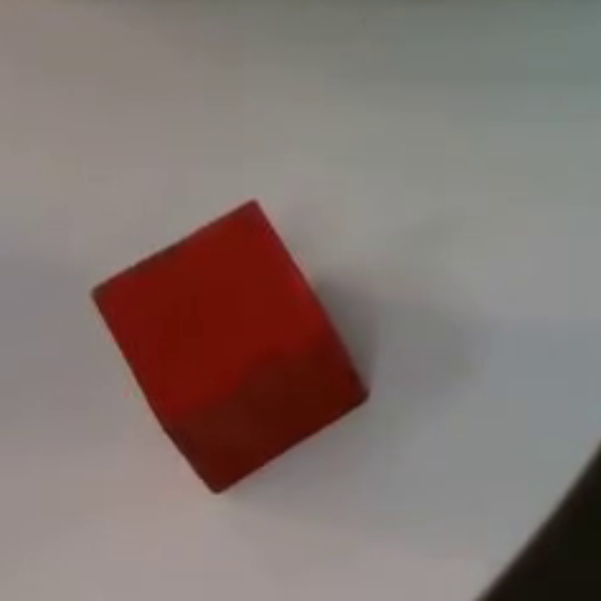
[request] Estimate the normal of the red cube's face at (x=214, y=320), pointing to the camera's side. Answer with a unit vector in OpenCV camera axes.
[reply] x=-0.26, y=-0.50, z=-0.82
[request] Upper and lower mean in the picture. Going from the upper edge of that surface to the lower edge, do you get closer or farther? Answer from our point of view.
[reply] closer
